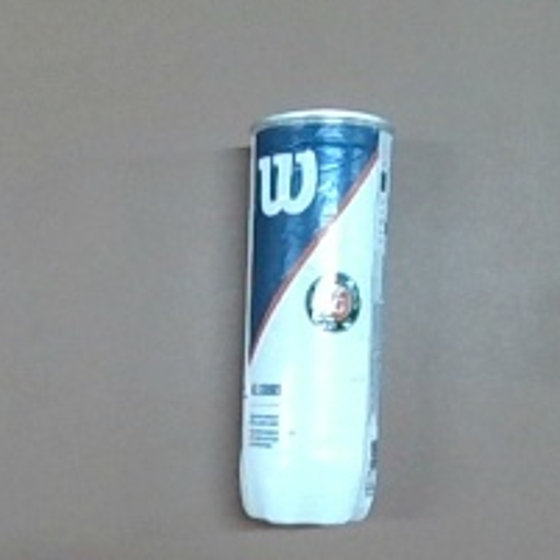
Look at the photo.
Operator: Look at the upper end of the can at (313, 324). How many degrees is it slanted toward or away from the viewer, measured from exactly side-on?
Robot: 4 deg away from the viewer.
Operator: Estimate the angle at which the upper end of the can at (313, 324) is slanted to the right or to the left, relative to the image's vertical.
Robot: 2 deg to the right.
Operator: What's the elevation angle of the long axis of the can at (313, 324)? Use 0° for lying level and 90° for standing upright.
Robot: 0 deg.
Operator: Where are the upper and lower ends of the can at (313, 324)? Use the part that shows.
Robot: (320, 109) and (306, 524)
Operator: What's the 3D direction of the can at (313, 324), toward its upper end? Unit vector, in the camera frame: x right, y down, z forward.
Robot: x=0.02, y=-0.99, z=0.11
